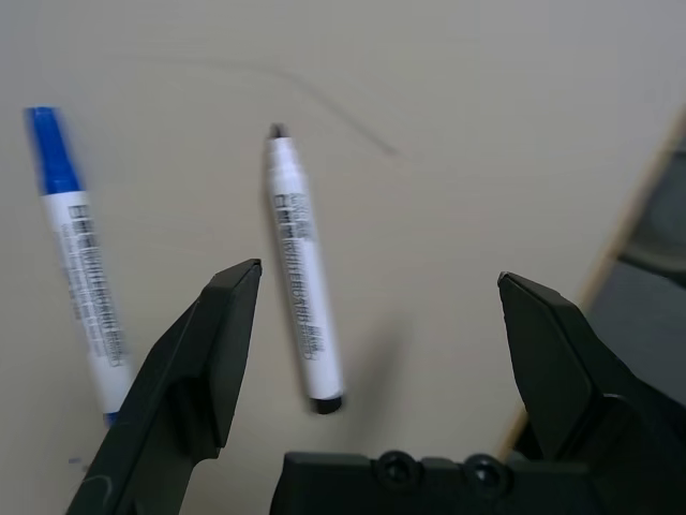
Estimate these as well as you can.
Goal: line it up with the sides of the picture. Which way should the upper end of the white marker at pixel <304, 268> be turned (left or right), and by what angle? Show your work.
Ends: upper <277, 124>; lower <331, 412>
Result: Turn it right by 10°.
